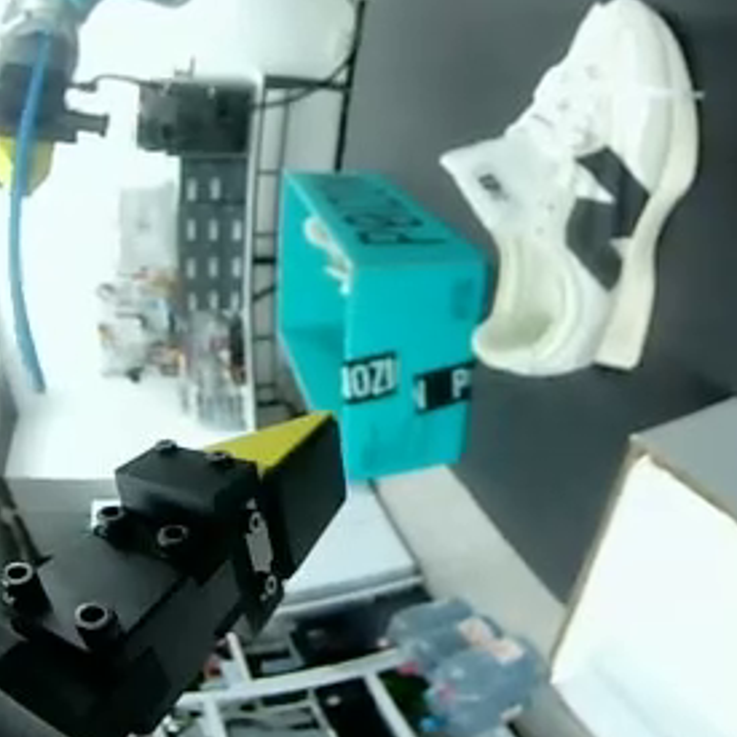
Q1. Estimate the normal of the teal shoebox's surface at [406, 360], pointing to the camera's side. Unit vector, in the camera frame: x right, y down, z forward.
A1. x=0.33, y=0.49, z=-0.80

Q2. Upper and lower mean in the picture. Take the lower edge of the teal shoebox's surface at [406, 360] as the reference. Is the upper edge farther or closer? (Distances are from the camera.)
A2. closer

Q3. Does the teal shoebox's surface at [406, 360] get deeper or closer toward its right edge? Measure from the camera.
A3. deeper

